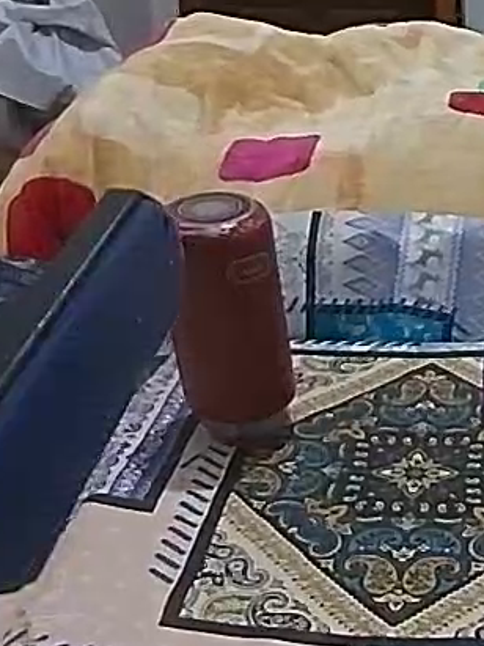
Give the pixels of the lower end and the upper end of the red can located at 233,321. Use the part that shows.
246,450 and 224,192
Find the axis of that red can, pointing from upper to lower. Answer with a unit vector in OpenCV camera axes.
[0.04, 0.89, 0.45]
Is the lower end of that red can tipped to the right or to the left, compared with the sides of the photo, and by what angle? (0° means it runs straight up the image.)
5 degrees right
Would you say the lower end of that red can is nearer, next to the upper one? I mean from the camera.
no
